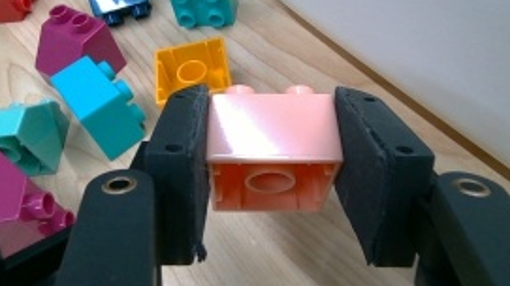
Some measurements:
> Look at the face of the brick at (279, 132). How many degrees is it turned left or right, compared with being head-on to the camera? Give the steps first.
Normal (right, down, forward): [0.05, -0.54, -0.84]
Result: right by 7 degrees
